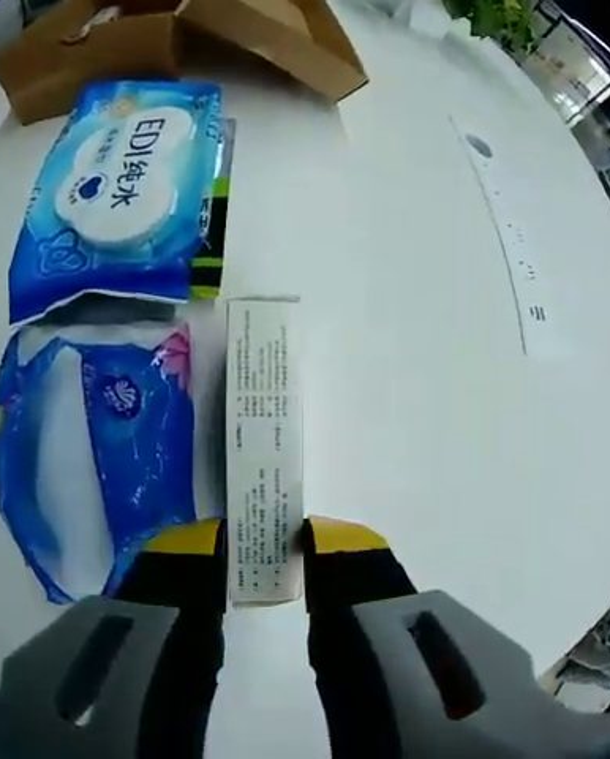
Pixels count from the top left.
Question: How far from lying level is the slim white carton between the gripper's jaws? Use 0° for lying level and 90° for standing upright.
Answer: 8°.

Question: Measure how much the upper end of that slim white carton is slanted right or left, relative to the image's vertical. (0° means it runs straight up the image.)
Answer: Left by 1°.

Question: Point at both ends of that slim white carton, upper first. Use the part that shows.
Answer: (264, 297) and (268, 606)

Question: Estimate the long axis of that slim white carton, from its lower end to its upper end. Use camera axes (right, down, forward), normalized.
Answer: (-0.05, -0.96, 0.27)

